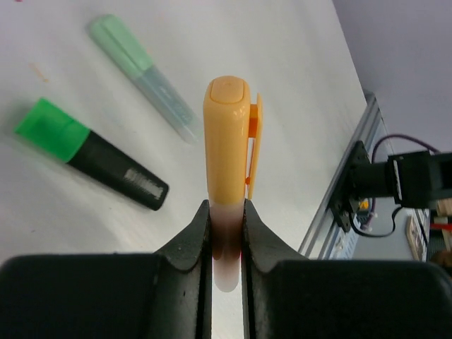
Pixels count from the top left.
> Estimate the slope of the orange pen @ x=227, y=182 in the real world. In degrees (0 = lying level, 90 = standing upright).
33°
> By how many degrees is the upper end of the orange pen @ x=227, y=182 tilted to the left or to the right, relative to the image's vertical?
1° right
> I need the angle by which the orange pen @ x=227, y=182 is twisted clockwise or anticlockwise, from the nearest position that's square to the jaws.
2° clockwise
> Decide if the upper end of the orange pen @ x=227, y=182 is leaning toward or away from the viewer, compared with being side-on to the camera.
toward
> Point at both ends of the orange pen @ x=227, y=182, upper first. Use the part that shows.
x=230, y=76 and x=225, y=291
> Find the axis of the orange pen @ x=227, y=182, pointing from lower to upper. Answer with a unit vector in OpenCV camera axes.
[0.01, -0.78, -0.62]
